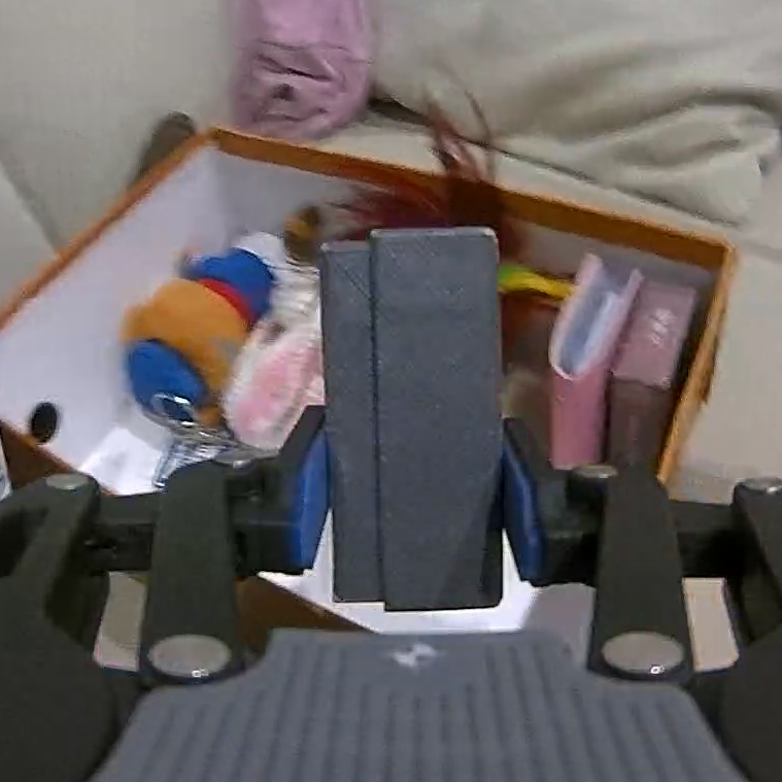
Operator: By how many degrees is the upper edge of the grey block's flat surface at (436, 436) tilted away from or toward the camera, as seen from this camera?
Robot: toward by 3 deg
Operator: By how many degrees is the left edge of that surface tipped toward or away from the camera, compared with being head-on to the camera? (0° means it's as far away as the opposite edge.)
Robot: away by 2 deg
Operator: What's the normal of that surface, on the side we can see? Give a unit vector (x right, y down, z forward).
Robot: [-0.09, -0.01, -1.00]
